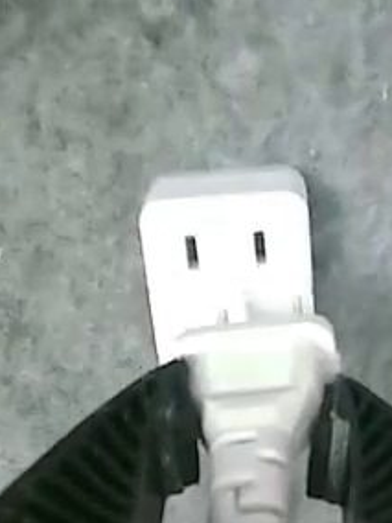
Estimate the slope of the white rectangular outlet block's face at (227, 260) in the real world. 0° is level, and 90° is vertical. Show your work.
Normal (right, down, forward): x=-0.13, y=0.26, z=-0.96
Up: x=-0.08, y=0.39, z=-0.92
Result: 9°.

